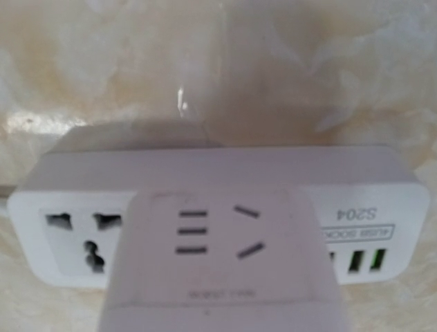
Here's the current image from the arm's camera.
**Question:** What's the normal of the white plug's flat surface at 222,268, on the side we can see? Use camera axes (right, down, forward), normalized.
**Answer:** x=0.00, y=-0.85, z=-0.53

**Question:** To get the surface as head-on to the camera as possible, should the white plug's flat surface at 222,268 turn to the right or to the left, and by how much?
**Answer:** Turn it to the left by 1 deg.

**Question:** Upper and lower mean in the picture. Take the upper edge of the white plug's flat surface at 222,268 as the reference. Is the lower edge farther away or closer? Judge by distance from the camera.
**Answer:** Closer.

